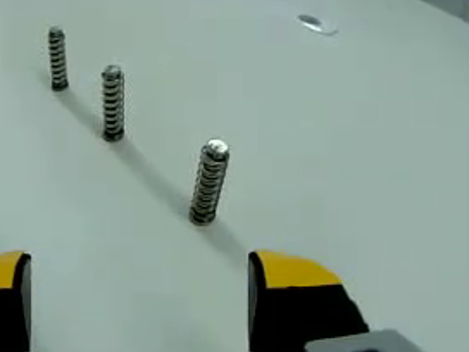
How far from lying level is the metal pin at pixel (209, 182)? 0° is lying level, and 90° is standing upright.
89°.
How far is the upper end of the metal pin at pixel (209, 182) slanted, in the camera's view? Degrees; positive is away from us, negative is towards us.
-45
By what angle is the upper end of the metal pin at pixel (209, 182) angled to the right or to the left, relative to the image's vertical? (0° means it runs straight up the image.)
13° right.
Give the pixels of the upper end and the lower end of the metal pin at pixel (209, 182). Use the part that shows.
(218, 140) and (198, 225)
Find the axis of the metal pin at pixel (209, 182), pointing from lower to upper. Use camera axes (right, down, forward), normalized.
x=0.19, y=-0.71, z=-0.68
